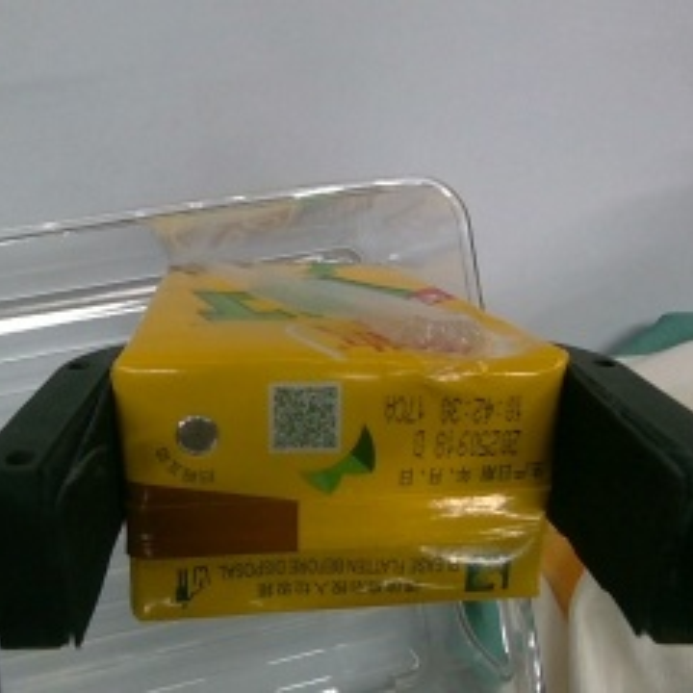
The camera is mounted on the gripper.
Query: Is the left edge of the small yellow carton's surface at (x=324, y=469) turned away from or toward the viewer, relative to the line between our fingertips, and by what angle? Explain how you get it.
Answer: Normal (right, down, forward): (0.16, 0.24, -0.96)
Line between the fingertips: (0.99, 0.00, 0.11)
Result: 3 degrees toward the viewer
